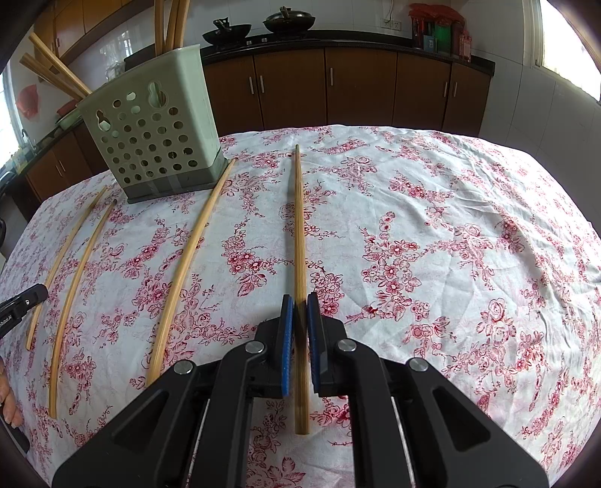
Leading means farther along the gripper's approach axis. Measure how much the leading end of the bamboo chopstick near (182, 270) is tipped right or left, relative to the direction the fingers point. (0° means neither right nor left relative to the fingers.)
3 degrees right
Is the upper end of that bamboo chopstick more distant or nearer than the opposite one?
more distant
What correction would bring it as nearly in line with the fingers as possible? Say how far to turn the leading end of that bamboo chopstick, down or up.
turn it 35 degrees down
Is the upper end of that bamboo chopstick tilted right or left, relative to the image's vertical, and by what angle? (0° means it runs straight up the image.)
20 degrees right
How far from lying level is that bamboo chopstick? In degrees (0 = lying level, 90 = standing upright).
1 degree
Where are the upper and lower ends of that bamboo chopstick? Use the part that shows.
(233, 158) and (150, 388)
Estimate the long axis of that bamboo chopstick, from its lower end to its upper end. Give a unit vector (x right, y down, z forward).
[0.04, -0.77, 0.64]
